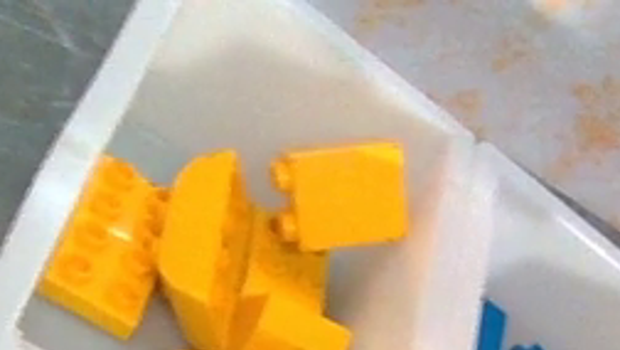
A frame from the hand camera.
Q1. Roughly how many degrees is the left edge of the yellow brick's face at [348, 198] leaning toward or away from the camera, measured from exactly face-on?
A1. 6° toward

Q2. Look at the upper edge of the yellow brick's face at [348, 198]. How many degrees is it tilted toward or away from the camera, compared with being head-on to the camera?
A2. 5° toward

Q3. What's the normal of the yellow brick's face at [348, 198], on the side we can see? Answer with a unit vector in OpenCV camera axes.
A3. (0.06, 0.07, -1.00)

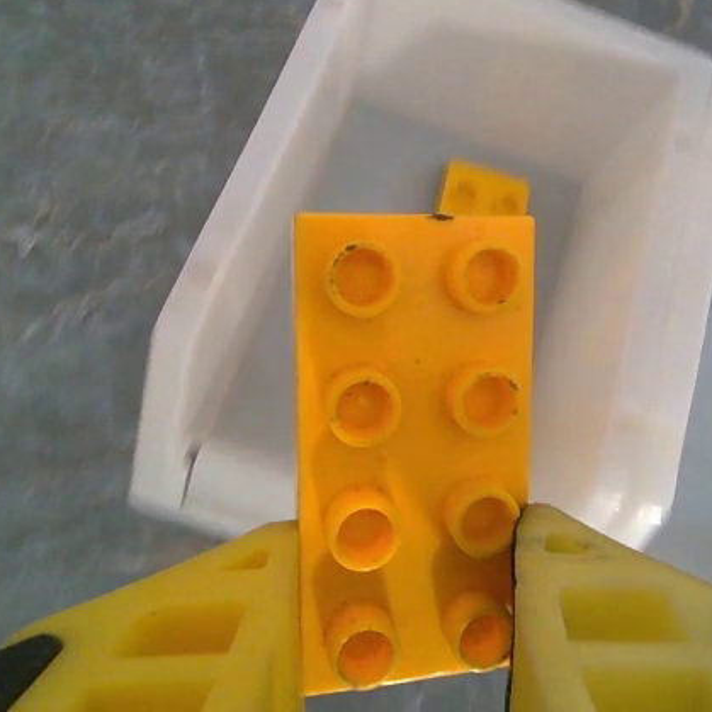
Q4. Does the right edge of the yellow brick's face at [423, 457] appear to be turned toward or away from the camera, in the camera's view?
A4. away

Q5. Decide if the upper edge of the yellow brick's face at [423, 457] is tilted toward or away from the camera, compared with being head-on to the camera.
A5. toward

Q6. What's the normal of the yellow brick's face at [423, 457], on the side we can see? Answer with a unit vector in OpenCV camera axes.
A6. (0.09, 0.08, -0.99)

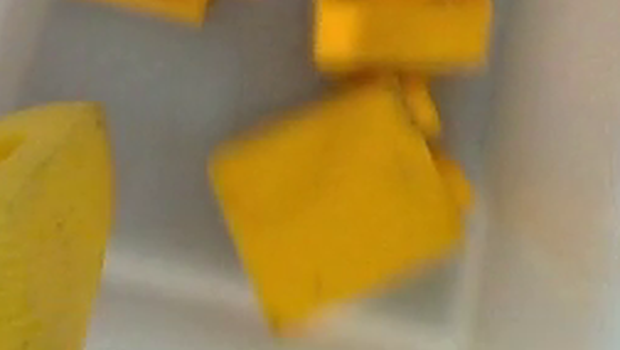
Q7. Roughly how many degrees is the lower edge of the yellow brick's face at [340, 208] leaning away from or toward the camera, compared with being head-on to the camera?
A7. 12° away

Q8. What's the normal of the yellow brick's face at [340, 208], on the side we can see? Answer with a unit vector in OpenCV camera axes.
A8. (0.05, 0.18, -0.98)

